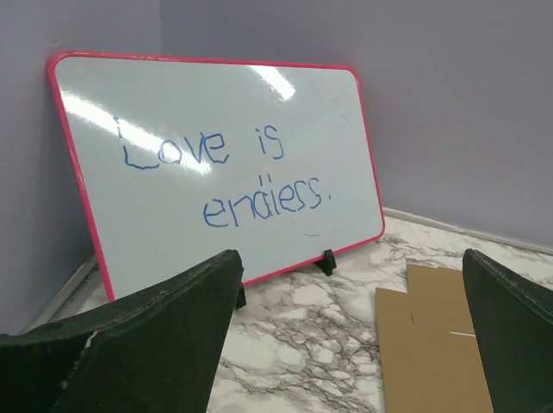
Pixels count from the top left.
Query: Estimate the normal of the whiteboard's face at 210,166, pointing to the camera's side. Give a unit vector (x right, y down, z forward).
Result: x=0.46, y=-0.05, z=-0.89
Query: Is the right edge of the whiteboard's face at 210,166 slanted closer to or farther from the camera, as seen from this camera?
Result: farther from the camera
